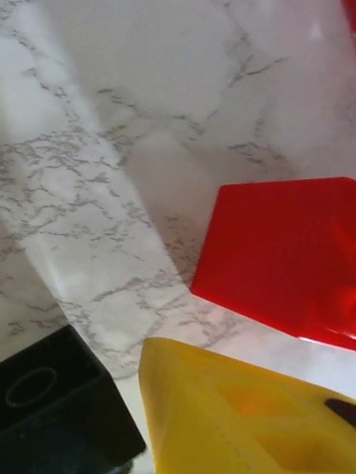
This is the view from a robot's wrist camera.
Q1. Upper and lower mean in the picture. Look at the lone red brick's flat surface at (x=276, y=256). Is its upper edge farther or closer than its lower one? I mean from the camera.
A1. Farther.

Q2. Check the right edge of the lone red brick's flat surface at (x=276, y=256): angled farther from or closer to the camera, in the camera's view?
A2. Closer.

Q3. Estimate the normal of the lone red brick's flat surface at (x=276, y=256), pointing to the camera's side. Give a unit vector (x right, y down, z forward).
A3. x=-0.82, y=-0.25, z=-0.51

